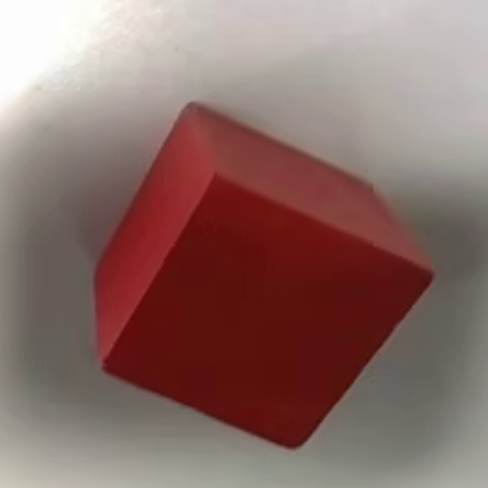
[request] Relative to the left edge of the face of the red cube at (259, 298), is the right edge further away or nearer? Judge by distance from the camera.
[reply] further away
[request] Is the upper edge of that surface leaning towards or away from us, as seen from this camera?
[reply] towards
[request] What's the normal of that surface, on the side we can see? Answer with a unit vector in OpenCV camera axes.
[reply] (0.19, 0.40, -0.90)
